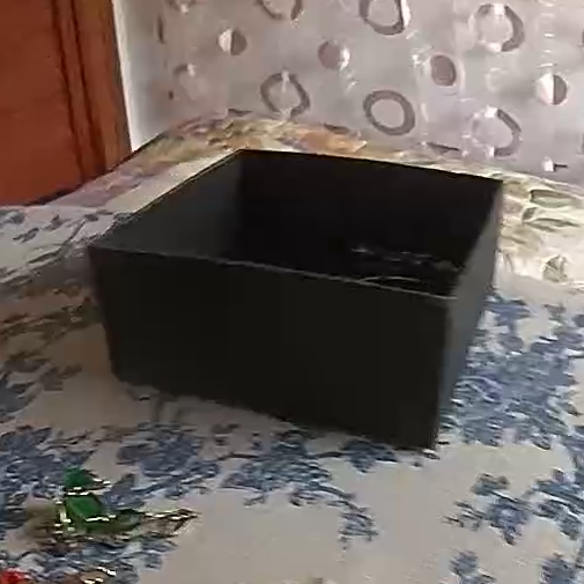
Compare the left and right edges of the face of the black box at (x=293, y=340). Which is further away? The left edge
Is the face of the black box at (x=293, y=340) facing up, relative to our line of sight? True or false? False
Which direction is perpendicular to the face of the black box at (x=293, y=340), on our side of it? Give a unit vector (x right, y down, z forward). x=-0.37, y=0.44, z=-0.81
